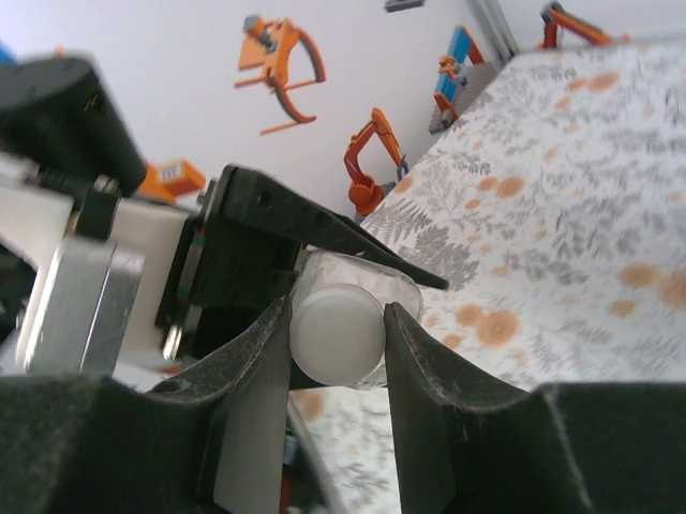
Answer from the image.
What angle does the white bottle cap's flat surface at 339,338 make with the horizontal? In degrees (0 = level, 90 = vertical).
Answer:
70 degrees
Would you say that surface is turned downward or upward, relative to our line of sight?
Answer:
downward
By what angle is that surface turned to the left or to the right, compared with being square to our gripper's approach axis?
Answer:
9 degrees to the right
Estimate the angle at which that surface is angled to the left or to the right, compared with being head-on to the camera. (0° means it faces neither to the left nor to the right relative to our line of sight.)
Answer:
6 degrees to the right
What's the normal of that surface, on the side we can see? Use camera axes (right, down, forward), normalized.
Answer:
[0.11, 0.18, -0.98]
